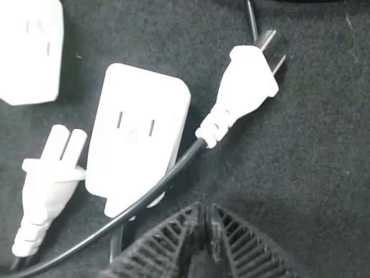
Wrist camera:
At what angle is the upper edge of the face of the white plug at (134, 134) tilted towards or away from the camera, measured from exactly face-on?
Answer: 6 degrees away
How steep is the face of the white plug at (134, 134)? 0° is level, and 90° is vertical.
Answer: 5 degrees
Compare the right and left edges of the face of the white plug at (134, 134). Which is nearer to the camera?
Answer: right
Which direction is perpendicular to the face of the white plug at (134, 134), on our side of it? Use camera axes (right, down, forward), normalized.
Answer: x=-0.10, y=-0.09, z=-0.99
